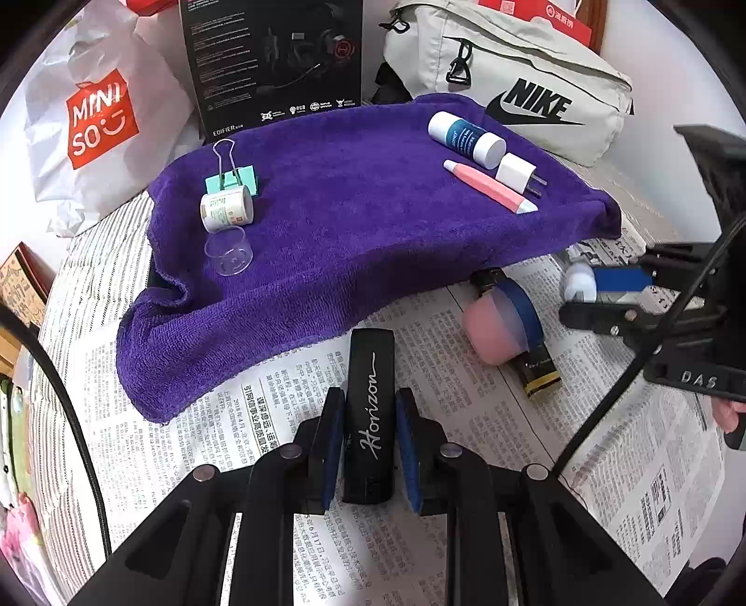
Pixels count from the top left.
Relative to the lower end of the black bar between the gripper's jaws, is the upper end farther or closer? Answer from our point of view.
Farther
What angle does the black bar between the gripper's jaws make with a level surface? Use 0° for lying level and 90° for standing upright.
2°
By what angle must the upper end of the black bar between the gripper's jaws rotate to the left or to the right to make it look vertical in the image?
Turn it 2° left
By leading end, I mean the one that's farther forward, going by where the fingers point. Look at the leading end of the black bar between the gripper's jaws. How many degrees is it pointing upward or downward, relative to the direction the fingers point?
44° up
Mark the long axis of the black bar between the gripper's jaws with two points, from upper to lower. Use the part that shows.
(373, 328) and (368, 505)
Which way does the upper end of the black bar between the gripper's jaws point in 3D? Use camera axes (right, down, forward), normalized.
x=0.02, y=-0.82, z=0.57
